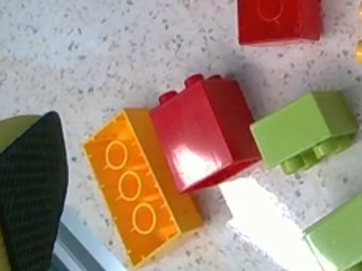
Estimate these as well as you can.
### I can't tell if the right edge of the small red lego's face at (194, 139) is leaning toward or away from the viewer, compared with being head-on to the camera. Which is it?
toward

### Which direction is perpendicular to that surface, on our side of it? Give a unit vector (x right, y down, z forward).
(-0.58, 0.06, -0.81)

